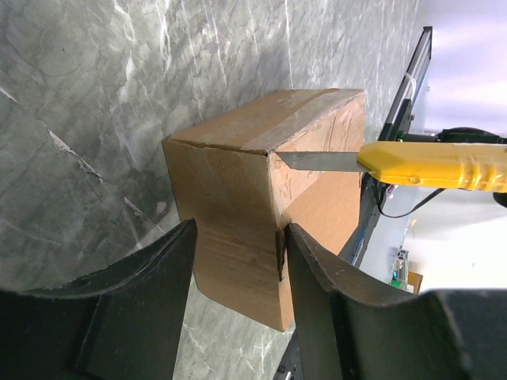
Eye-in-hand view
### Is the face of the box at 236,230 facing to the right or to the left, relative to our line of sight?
Left

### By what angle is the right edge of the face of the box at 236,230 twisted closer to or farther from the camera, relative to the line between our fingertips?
33° closer

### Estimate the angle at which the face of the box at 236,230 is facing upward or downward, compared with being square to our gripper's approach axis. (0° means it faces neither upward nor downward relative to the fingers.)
19° up

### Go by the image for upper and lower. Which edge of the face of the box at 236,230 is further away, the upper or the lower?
Lower

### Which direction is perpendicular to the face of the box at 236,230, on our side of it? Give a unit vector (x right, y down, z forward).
[-0.55, 0.43, -0.72]

